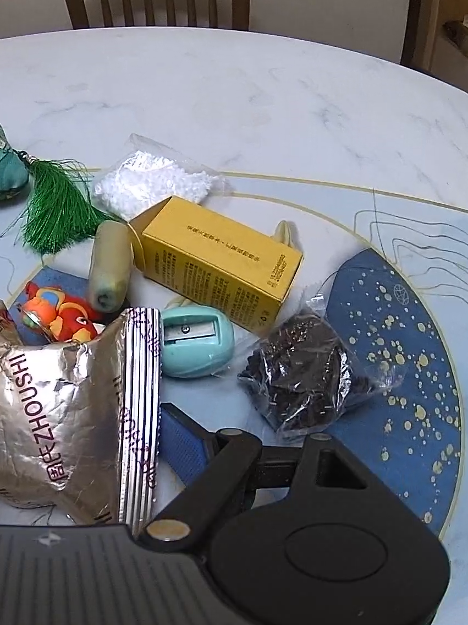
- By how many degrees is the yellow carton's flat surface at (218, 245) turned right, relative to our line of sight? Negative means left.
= 8
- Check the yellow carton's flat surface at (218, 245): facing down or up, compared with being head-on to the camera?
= Up
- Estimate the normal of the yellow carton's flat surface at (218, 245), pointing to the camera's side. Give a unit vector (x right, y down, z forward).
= x=0.15, y=-0.52, z=-0.84
